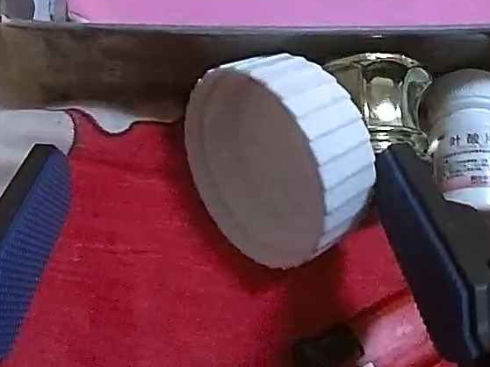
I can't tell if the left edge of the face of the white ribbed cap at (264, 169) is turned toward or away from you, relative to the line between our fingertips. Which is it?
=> Away from me
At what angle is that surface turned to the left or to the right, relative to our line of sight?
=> To the left by 44 degrees
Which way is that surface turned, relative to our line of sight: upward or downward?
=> Downward
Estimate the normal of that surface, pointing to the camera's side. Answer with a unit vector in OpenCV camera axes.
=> (-0.69, 0.34, -0.64)
